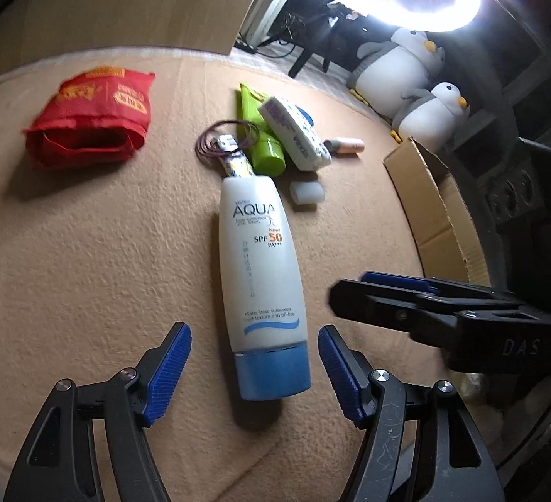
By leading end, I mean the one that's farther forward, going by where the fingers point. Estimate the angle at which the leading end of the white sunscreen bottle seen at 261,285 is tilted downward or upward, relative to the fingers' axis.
61° up
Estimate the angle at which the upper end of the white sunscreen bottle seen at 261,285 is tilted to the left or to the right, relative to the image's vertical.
7° left
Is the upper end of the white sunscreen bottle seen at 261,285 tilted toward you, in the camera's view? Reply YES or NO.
NO
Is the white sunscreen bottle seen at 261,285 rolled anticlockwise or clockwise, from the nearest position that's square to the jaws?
anticlockwise
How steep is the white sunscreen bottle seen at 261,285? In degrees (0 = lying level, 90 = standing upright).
4°
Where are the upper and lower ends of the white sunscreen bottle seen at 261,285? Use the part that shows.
246,171 and 275,399
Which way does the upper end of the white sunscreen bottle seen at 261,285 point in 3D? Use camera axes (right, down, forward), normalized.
(-0.14, -0.95, 0.26)
